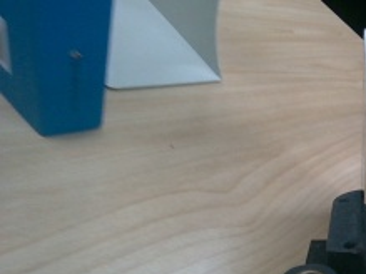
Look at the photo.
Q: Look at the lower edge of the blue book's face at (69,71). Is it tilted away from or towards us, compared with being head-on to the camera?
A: away
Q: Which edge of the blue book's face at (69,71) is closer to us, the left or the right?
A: left
